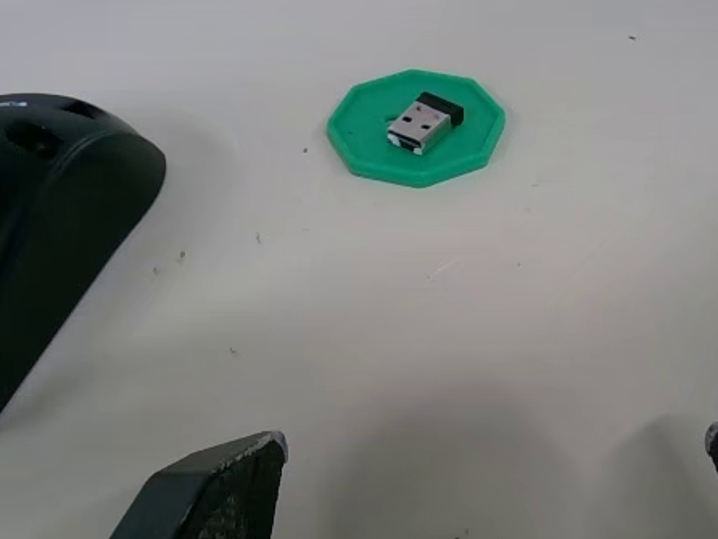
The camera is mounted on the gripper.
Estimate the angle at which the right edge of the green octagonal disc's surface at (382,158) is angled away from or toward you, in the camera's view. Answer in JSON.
{"direction": "toward", "degrees": 4}
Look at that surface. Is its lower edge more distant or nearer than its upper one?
Nearer
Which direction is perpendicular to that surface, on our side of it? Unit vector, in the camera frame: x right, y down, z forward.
[-0.07, -0.69, -0.72]
